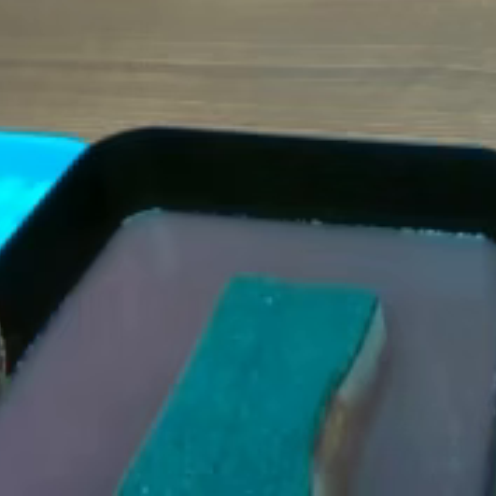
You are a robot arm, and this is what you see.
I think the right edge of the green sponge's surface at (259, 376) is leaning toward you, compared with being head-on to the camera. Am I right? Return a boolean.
True
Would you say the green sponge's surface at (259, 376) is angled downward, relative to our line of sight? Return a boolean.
False
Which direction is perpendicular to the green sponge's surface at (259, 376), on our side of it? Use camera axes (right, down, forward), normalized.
[-0.12, -0.76, -0.63]
